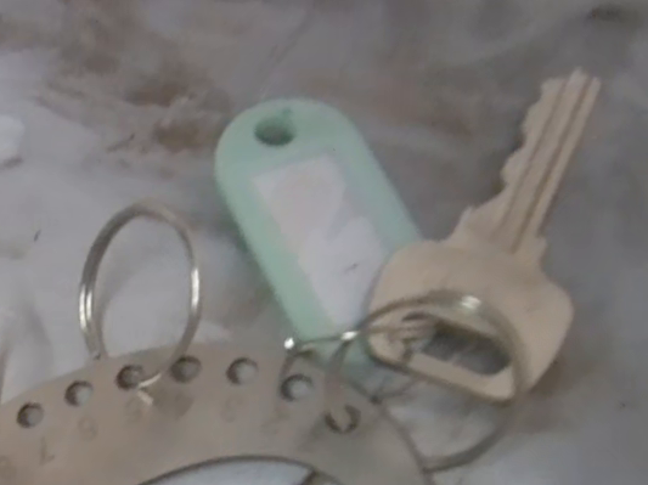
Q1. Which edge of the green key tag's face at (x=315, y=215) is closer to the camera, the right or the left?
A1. left

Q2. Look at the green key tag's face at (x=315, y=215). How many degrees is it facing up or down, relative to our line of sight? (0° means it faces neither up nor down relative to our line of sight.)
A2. 45 degrees up

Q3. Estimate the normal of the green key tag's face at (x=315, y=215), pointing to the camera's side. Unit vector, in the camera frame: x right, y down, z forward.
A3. x=0.20, y=-0.68, z=-0.71

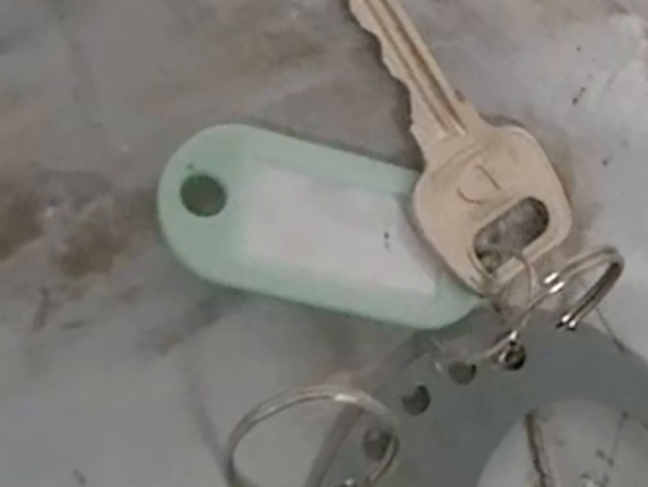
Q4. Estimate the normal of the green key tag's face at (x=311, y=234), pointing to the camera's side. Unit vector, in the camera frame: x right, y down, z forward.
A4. x=0.26, y=-0.18, z=-0.95

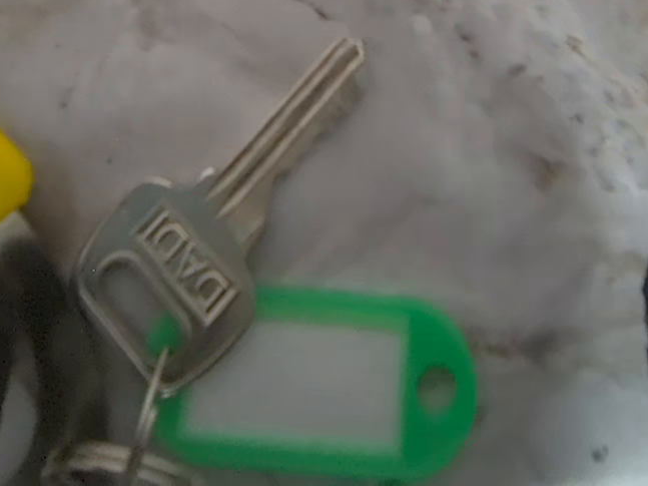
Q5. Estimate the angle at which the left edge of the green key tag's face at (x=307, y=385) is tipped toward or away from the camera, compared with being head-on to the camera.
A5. 3 degrees toward

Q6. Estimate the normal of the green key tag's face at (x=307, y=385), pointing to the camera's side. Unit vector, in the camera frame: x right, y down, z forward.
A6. x=0.07, y=0.26, z=-0.96

